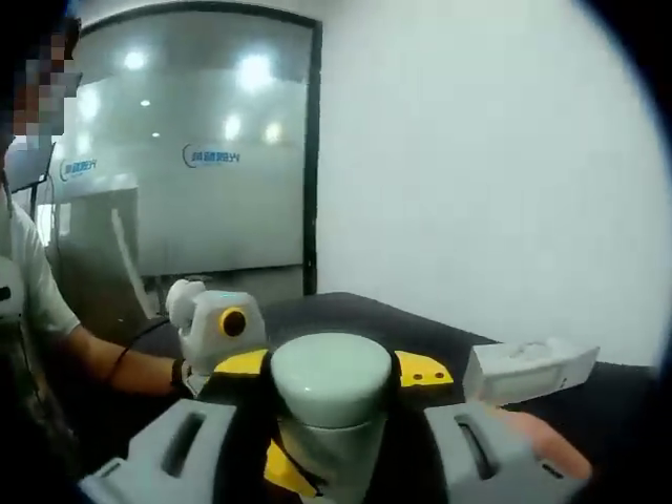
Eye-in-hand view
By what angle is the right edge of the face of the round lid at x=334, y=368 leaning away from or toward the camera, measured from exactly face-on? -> 0 degrees
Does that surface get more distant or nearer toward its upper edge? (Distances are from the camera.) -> more distant
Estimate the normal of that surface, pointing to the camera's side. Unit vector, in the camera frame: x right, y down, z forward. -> [0.00, -0.98, -0.20]
